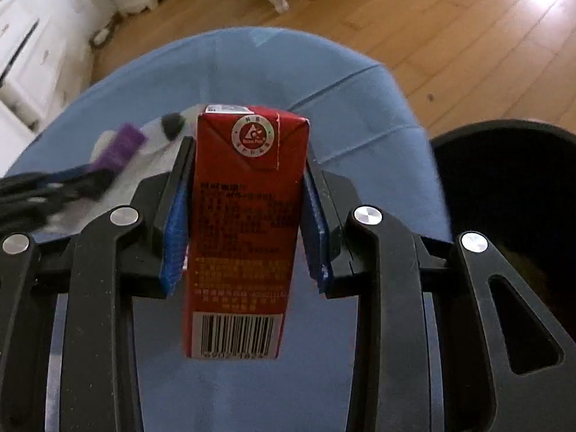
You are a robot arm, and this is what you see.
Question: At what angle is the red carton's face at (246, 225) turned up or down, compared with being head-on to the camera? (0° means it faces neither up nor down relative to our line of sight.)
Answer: 19° down

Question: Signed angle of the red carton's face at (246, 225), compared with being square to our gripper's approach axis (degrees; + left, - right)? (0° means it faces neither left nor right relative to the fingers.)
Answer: -1

